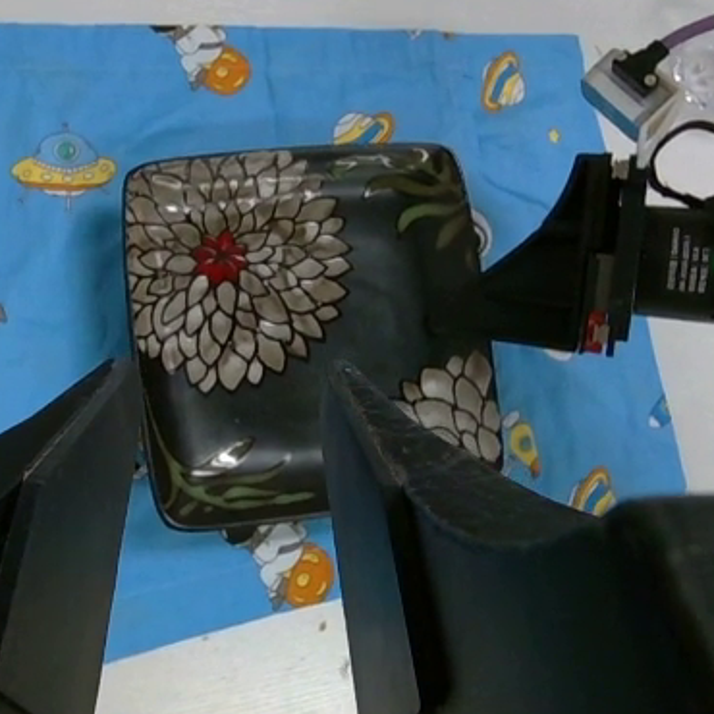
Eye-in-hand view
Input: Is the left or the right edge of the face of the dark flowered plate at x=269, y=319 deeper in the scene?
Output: right
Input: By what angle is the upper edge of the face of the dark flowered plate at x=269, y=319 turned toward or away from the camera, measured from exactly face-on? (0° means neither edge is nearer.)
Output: 6 degrees away
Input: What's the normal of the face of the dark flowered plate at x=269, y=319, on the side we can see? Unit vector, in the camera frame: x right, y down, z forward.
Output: x=0.29, y=-0.06, z=-0.95
